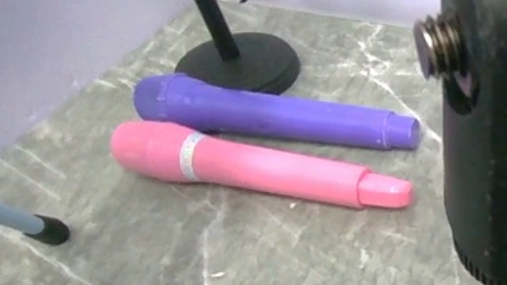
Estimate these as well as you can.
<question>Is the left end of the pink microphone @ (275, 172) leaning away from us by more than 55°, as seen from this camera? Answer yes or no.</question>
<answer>No.</answer>
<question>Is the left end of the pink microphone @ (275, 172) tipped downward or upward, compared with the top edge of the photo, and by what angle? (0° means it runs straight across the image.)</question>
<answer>10° up.</answer>
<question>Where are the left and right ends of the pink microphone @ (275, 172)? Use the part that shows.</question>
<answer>(111, 142) and (411, 197)</answer>
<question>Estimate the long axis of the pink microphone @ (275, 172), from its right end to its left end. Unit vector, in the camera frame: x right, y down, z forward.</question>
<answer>[-0.84, -0.12, 0.53]</answer>
